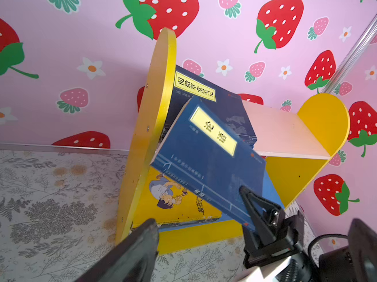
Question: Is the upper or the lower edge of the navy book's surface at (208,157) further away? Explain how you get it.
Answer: Normal (right, down, forward): x=0.54, y=-0.40, z=-0.74
Result: Upper.

